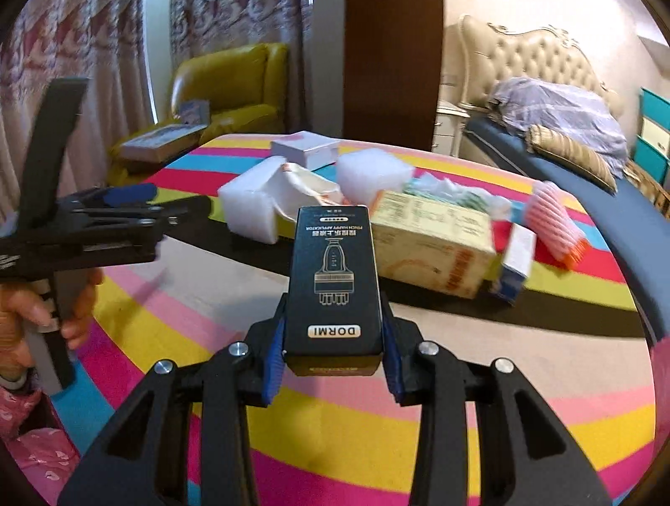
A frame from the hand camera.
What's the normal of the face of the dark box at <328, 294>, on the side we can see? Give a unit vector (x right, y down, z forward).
x=-0.03, y=-0.61, z=-0.79

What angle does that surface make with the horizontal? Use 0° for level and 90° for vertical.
10°

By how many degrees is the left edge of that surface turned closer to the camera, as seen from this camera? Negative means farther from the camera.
-3

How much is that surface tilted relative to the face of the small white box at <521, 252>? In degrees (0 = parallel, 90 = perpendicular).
8°

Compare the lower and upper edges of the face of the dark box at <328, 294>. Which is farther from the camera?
the upper edge

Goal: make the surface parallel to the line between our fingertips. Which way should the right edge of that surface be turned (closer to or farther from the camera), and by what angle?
turn it farther from the camera by 2°

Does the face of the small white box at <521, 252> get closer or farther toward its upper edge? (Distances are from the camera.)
farther

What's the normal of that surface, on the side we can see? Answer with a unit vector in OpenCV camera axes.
x=0.01, y=-0.71, z=-0.70

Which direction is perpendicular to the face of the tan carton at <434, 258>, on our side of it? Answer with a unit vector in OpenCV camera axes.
x=-0.36, y=0.57, z=-0.74

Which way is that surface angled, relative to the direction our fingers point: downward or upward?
downward

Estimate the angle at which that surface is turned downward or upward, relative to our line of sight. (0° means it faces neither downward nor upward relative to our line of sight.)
downward by 37°

